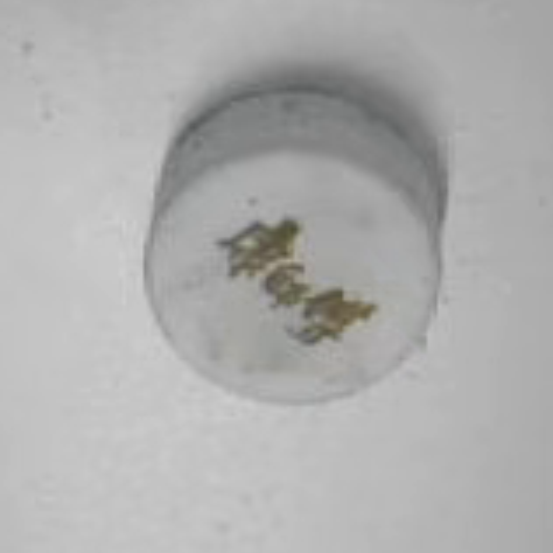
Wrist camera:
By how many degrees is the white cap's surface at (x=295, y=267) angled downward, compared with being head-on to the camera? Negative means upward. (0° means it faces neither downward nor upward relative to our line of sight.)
29
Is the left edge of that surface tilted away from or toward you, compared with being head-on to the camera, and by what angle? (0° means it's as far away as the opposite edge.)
Away by 2°.
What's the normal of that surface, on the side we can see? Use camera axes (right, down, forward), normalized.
(-0.04, 0.48, -0.87)
